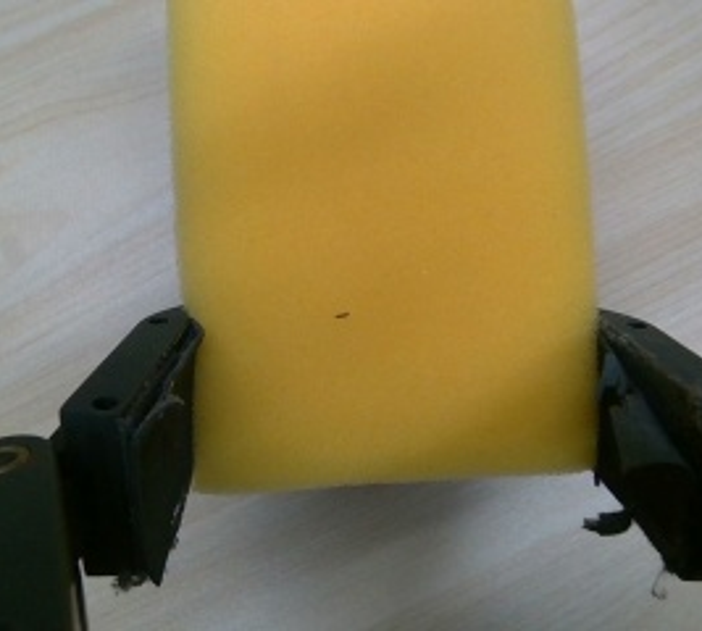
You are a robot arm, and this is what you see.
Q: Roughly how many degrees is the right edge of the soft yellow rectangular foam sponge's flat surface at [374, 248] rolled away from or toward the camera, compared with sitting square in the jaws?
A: toward by 2°
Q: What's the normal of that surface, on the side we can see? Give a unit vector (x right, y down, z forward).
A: (-0.02, -0.04, -1.00)
